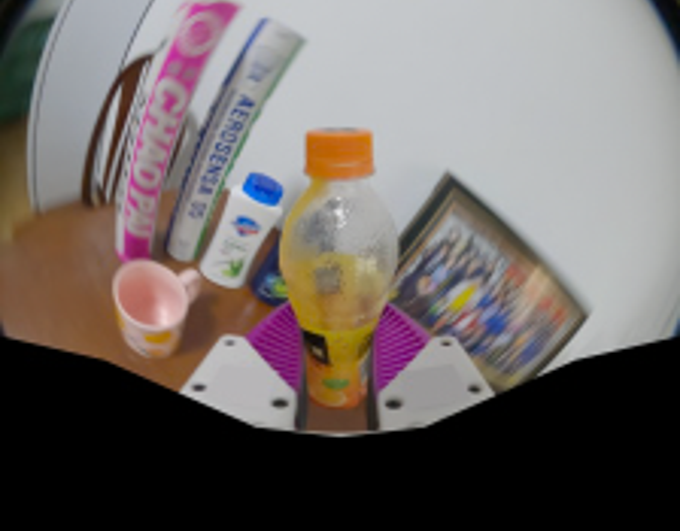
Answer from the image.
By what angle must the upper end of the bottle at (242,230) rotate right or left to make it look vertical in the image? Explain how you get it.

Ends: upper (270,178); lower (216,283)
Result: turn it 27° left

